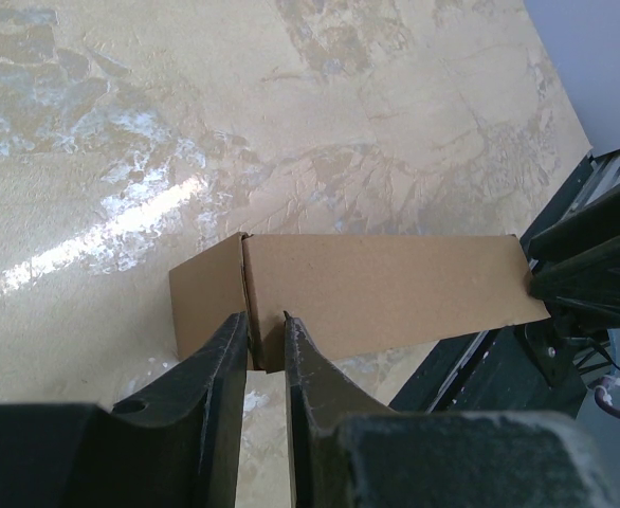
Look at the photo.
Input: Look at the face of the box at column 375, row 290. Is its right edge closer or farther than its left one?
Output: farther
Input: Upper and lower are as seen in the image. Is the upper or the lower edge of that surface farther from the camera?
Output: upper
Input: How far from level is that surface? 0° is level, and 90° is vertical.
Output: 5 degrees
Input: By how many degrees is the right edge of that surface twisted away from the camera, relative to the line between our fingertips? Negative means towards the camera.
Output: 28
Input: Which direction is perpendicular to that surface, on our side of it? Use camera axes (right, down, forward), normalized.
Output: x=0.52, y=-0.26, z=-0.81
